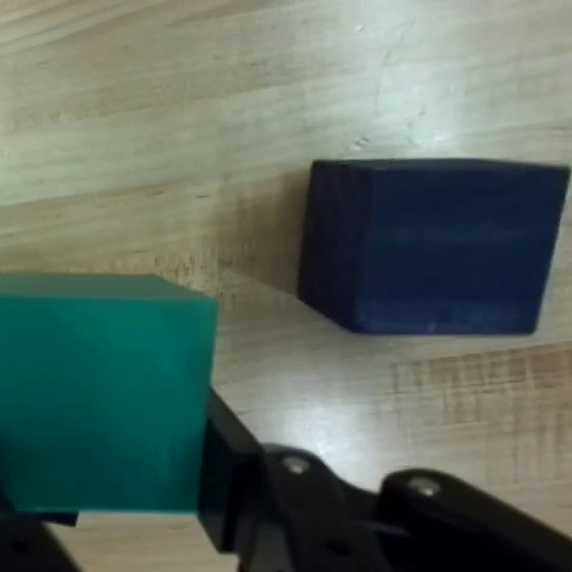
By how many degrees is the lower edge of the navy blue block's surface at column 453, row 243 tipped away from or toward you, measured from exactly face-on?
away by 7 degrees
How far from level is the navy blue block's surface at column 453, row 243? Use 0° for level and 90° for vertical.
5 degrees
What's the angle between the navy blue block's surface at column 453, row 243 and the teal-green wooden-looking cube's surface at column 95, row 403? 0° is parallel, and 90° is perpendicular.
8 degrees
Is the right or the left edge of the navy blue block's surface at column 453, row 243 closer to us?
left
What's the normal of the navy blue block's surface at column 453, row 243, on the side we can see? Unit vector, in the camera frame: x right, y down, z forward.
x=0.27, y=0.16, z=-0.95
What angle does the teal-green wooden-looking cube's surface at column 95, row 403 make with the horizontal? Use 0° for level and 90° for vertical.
4 degrees
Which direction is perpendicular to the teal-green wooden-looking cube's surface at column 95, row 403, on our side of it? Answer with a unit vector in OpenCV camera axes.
x=0.34, y=0.04, z=-0.94
